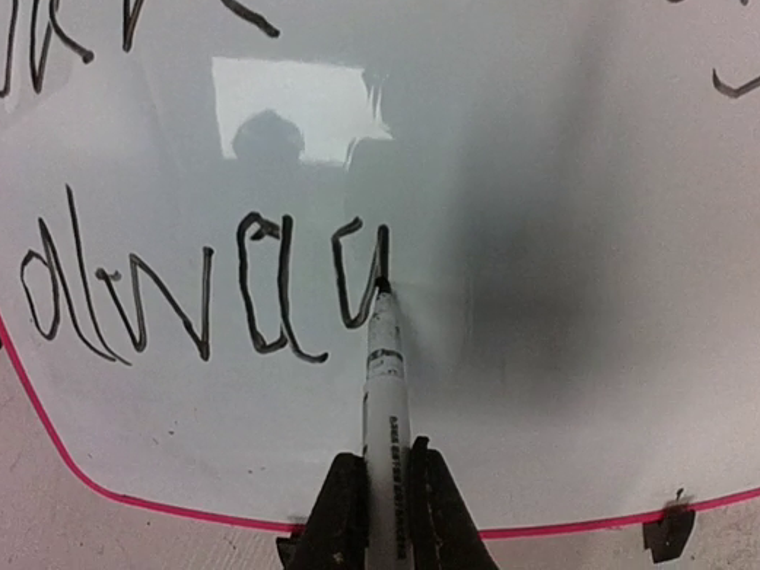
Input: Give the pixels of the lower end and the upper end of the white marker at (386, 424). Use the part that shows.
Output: (389, 569) and (384, 279)
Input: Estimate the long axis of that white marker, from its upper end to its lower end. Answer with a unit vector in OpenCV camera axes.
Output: [0.00, 0.56, -0.83]
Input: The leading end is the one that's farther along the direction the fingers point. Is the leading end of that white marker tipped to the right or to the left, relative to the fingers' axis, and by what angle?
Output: 0 degrees
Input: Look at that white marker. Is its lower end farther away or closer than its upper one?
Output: closer
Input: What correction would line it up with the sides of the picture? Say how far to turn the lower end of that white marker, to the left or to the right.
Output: turn it 1 degree to the left
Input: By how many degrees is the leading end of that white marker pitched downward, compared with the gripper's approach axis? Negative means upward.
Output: -1
